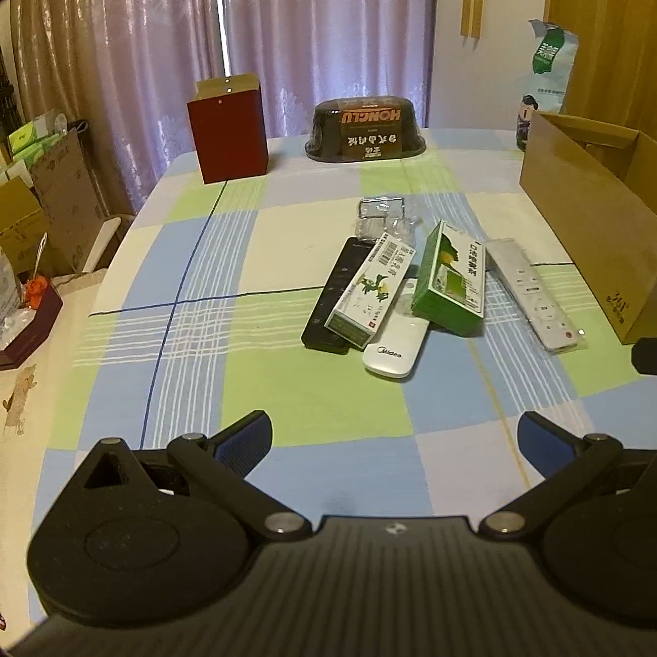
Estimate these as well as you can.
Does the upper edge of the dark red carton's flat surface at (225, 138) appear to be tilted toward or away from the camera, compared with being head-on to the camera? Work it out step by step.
Normal (right, down, forward): x=0.15, y=0.77, z=-0.62
Result: Toward
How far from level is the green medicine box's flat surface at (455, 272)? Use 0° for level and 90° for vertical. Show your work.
Normal (right, down, forward): x=0.30, y=-0.54, z=-0.79
Up: x=-0.10, y=-0.66, z=-0.75
Result: 24 degrees
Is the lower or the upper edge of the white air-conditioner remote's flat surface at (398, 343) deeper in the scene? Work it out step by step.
Normal (right, down, forward): x=-0.06, y=-0.66, z=-0.75
Result: Upper
